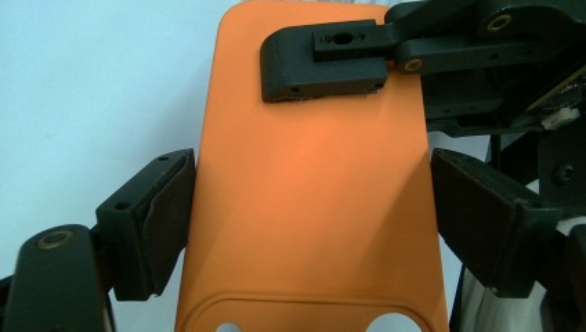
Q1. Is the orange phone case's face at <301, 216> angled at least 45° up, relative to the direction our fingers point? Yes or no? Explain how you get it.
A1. Normal (right, down, forward): [0.01, -0.32, -0.95]
Fingers: [0.00, -0.30, 0.95]
Result: no

